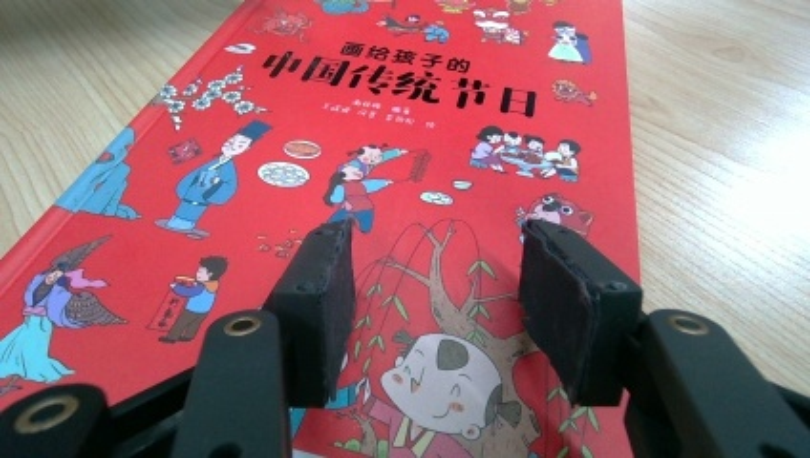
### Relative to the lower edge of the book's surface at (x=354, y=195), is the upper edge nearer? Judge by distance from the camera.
No.

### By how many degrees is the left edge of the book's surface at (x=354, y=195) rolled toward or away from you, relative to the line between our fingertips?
1 degree away.

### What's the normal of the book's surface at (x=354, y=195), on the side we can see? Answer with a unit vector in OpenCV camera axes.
(0.00, -0.56, -0.83)

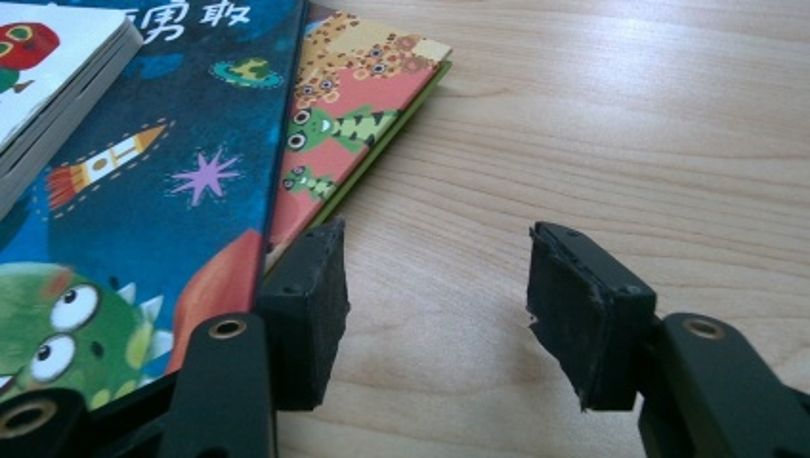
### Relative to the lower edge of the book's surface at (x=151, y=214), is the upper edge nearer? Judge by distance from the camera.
No.

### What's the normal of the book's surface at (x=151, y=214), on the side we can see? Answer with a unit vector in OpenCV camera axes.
(-0.13, -0.48, -0.87)

